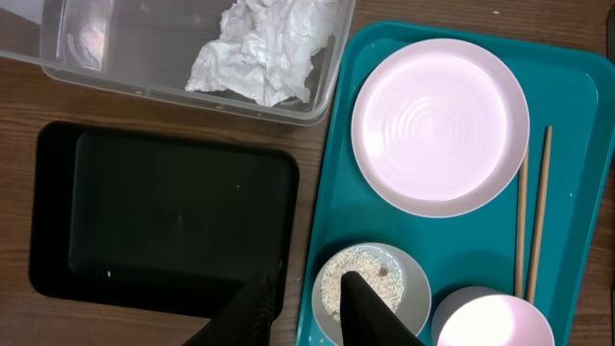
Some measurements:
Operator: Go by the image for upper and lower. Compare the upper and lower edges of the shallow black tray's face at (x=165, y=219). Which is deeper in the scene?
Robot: the lower edge
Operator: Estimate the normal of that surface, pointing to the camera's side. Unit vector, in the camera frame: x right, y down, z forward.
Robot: [-0.01, 0.07, -1.00]
